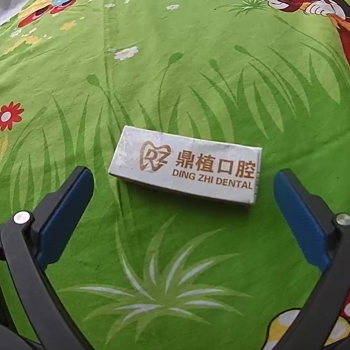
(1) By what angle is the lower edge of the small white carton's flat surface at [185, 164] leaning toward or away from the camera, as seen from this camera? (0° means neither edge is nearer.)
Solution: Toward by 17 deg.
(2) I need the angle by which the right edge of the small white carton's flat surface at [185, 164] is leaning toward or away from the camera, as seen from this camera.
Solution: Toward by 7 deg.
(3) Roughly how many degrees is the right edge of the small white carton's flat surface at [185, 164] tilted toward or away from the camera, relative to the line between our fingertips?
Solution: Toward by 7 deg.
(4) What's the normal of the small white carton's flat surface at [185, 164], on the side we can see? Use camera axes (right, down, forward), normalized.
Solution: [-0.15, -0.25, -0.96]
